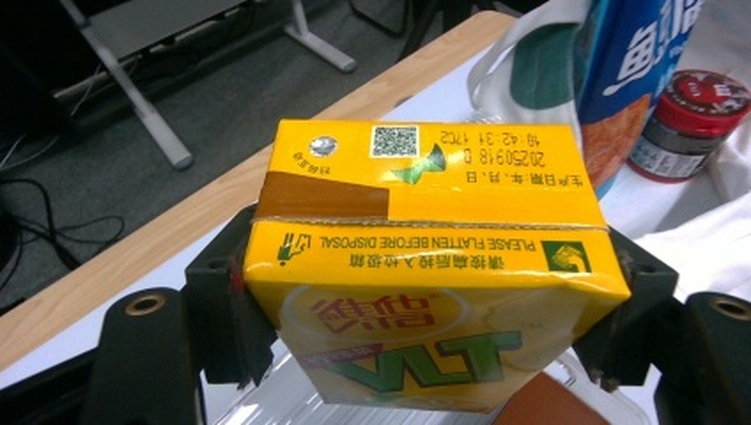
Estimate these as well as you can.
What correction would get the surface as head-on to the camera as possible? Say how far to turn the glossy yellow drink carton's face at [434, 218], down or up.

Turn it down by 32 deg.

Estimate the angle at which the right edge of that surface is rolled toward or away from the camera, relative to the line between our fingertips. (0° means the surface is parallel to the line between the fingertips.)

Toward by 2 deg.

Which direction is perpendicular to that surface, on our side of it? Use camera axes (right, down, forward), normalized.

[-0.03, -0.54, -0.84]

